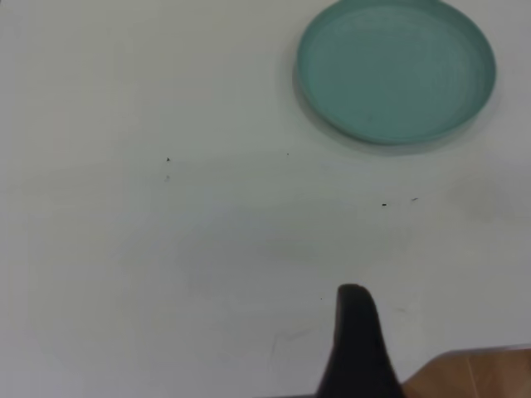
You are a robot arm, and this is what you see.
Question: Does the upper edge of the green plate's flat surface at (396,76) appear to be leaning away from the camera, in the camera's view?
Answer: yes

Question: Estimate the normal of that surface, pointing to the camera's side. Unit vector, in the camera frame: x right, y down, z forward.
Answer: (-0.05, -0.42, -0.91)

